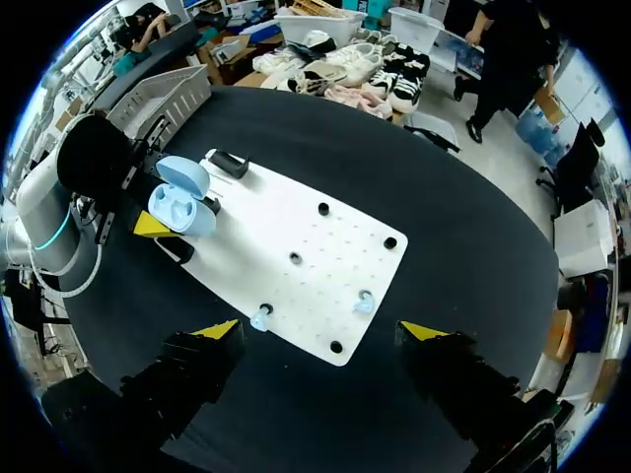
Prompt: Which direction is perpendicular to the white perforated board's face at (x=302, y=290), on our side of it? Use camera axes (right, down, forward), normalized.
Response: x=-0.04, y=-0.28, z=-0.96

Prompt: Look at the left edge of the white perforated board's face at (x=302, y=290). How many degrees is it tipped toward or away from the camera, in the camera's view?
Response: Away by 6 degrees

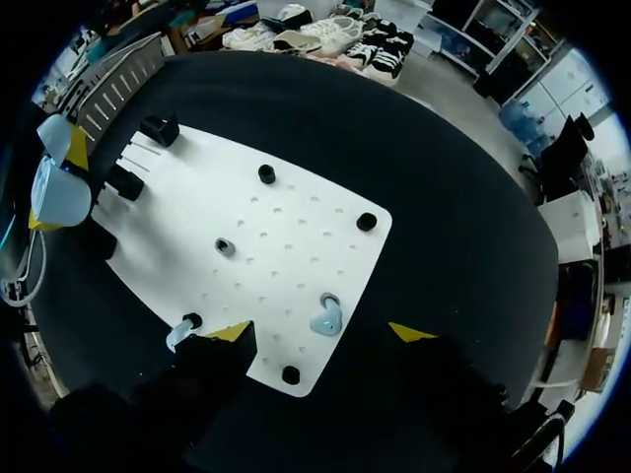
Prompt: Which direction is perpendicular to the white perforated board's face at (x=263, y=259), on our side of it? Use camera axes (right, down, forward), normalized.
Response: x=0.07, y=-0.20, z=-0.98

